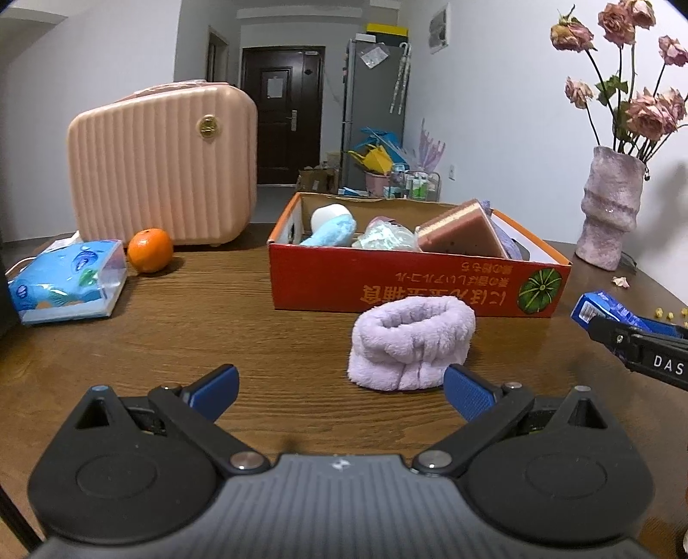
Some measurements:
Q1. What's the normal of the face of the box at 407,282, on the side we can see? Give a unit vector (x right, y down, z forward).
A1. (0.01, 0.51, -0.86)

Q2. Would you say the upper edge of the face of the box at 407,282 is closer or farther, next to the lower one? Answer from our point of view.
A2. closer

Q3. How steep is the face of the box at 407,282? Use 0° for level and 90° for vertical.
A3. 86°

